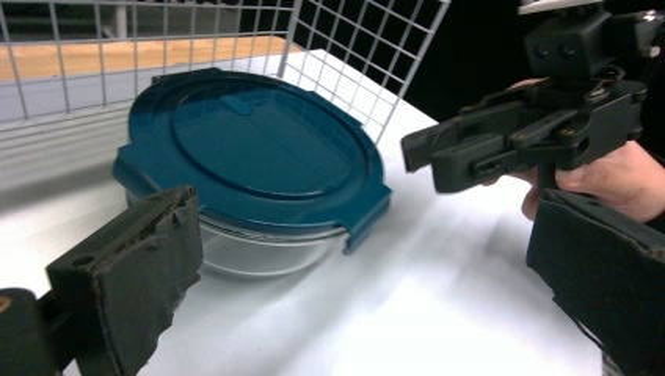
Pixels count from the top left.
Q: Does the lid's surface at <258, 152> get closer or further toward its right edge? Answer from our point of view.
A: Further
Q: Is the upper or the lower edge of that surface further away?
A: The upper edge
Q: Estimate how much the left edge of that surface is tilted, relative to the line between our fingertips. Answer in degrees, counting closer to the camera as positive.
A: 19
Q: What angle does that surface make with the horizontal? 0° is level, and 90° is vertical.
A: 1°
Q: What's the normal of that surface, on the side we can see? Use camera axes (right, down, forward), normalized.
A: x=0.32, y=-0.71, z=-0.63
